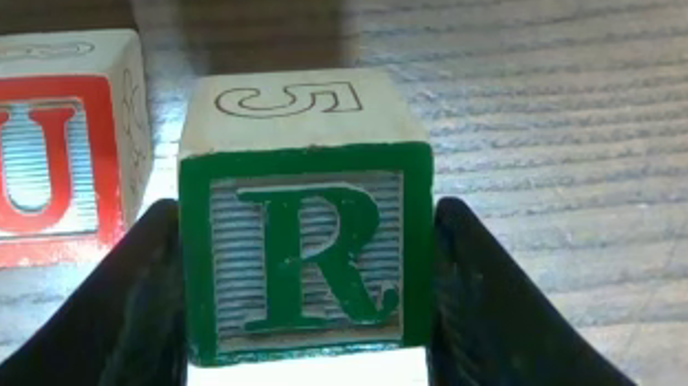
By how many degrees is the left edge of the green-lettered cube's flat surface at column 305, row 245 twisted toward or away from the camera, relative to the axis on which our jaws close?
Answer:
3° toward.
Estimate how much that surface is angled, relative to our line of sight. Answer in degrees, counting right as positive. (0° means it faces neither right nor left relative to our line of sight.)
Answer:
4
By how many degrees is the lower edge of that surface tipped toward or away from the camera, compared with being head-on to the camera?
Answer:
23° away.
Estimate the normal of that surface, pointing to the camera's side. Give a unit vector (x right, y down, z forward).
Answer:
(0.11, 0.33, -0.94)
